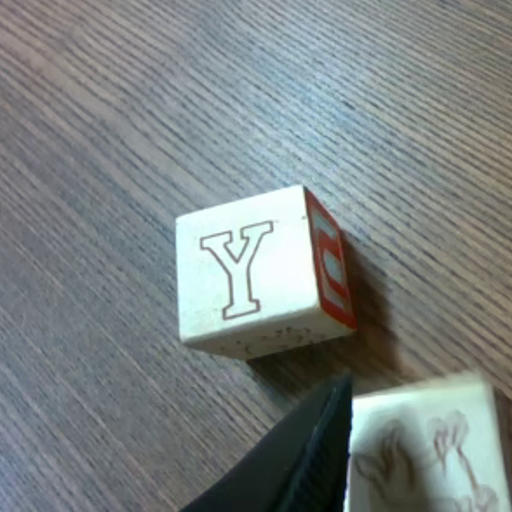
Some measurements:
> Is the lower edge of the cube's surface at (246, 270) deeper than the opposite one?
no
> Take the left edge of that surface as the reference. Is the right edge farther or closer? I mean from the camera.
closer
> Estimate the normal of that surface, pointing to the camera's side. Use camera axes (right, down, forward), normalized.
(-0.41, -0.30, -0.86)
